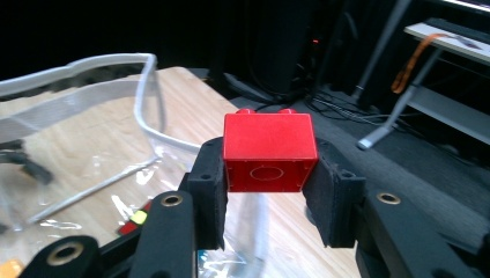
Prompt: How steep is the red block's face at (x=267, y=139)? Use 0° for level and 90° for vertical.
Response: 20 degrees

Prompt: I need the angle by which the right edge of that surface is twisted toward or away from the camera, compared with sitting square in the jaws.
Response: 1 degree toward the camera

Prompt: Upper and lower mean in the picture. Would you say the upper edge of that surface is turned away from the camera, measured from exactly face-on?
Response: yes

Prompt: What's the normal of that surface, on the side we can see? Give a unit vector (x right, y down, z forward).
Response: x=-0.01, y=-0.53, z=-0.85

